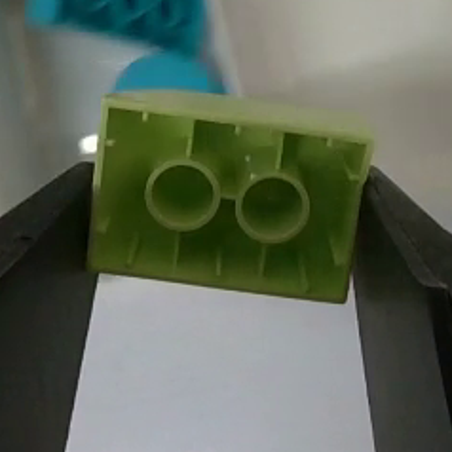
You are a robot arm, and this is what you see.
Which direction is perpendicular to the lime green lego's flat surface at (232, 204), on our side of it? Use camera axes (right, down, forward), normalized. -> x=0.00, y=0.37, z=-0.93
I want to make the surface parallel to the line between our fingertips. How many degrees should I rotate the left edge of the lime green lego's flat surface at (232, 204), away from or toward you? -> Turn it 3° away from me.
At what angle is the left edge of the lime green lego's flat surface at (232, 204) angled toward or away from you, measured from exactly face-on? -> 1° toward.
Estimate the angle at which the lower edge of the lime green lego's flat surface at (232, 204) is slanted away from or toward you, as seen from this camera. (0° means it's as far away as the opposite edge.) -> 20° away.
